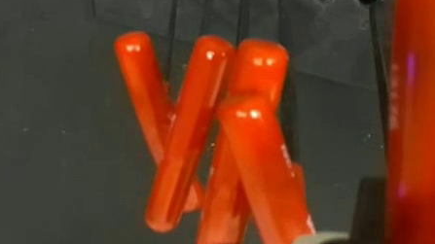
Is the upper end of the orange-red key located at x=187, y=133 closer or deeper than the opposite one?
closer
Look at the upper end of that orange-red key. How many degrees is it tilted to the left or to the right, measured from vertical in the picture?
16 deg right
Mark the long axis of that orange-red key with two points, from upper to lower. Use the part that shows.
x=215, y=36 and x=159, y=231
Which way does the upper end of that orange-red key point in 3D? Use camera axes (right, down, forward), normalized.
x=0.26, y=-0.84, z=-0.48
